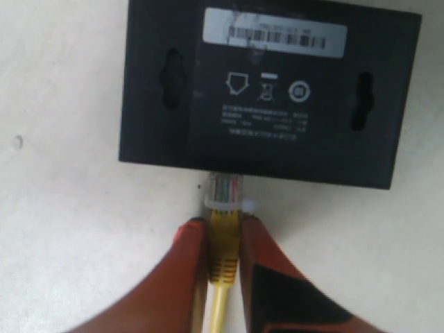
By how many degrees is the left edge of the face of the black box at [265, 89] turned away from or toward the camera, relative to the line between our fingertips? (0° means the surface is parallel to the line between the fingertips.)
3° toward
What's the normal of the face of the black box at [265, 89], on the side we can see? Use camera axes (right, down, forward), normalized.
(0.05, 0.20, -0.98)
